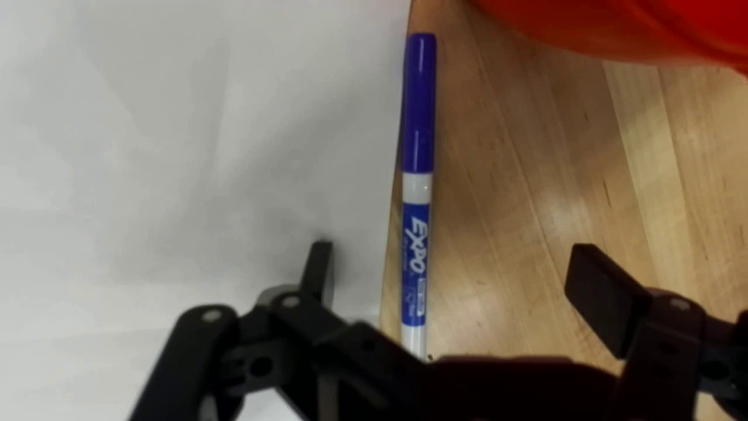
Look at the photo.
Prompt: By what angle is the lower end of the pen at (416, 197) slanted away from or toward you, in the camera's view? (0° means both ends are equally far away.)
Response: away by 13°

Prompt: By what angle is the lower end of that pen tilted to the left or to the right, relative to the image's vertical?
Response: left by 1°

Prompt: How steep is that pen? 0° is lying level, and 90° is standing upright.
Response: 0°

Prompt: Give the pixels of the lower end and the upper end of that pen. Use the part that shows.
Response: (413, 357) and (420, 33)

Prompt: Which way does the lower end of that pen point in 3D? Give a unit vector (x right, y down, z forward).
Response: [0.00, 0.98, 0.22]

